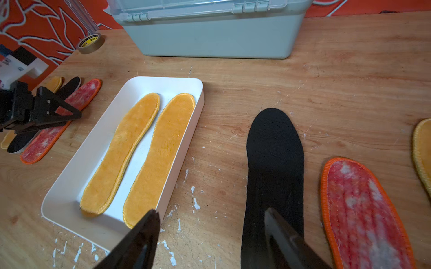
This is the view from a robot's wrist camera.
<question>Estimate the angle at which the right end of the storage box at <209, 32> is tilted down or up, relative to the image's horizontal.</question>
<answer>2° down.</answer>
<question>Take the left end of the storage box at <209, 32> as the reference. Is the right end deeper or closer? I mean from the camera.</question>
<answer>Closer.</answer>
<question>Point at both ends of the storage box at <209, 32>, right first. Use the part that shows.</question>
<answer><303, 35> and <114, 30></answer>
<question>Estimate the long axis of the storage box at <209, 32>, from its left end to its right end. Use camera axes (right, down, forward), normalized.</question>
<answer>[0.95, 0.19, -0.24]</answer>
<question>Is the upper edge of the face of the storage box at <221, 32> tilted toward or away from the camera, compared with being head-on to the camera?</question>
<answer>Toward the camera.</answer>
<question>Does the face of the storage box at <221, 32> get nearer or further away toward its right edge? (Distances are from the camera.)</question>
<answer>Nearer.</answer>
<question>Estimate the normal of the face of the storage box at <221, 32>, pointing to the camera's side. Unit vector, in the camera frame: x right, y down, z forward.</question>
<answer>[-0.25, 0.93, -0.28]</answer>
